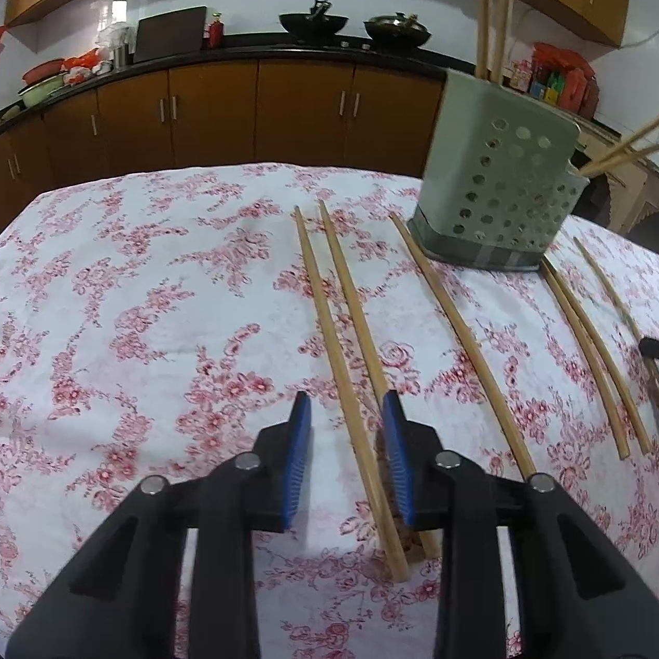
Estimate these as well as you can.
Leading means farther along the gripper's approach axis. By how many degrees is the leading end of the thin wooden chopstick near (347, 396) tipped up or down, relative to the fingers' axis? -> 36 deg up.
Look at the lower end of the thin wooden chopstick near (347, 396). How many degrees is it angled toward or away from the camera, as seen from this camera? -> 38 deg toward the camera.
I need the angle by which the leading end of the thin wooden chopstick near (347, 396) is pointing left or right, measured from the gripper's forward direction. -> 17 deg left.
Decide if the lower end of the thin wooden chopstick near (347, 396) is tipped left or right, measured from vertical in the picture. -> Right.
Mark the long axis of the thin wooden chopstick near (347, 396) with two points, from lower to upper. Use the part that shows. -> (402, 581) and (296, 206)
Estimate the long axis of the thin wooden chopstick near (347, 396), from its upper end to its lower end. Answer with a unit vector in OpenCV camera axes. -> x=0.21, y=0.77, z=-0.60
